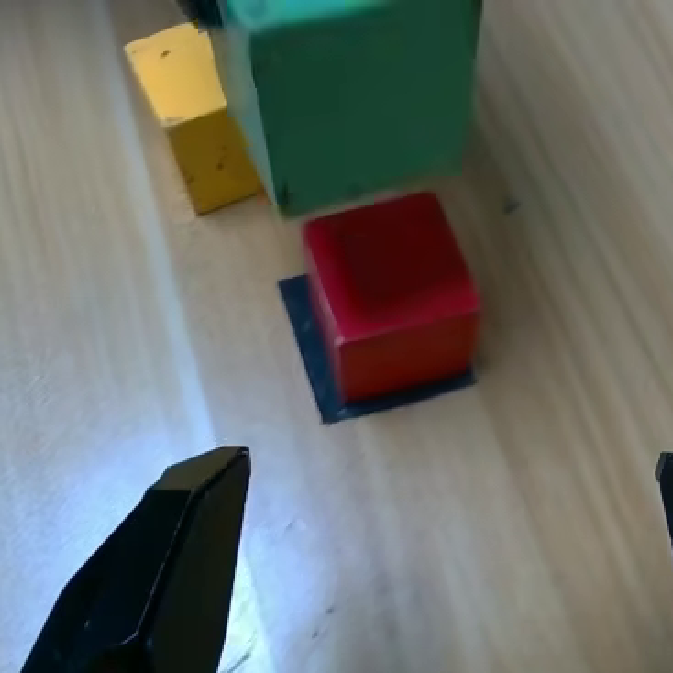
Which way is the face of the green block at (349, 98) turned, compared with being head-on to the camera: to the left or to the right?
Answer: Right.
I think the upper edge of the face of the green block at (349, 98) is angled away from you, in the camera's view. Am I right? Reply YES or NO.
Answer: NO
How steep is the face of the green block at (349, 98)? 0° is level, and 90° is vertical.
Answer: 86 degrees.
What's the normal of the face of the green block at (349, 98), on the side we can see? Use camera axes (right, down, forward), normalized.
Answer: [0.29, 0.78, -0.56]
